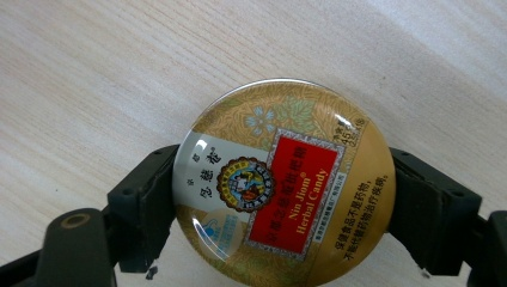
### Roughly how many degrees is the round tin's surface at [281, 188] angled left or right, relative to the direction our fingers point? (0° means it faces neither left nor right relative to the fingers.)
3° left

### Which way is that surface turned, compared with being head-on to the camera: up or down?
Down

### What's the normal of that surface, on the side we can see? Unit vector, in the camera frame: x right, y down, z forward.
[-0.04, 0.17, -0.98]

